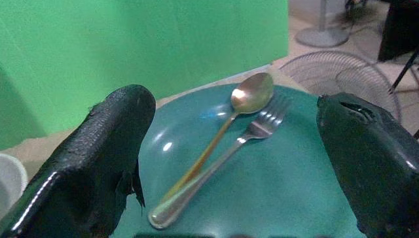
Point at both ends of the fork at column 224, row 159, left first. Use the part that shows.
column 151, row 224 and column 289, row 99
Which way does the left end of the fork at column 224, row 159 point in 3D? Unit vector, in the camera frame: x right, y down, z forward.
(-0.73, 0.56, -0.39)
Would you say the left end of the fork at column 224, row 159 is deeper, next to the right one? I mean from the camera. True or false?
False
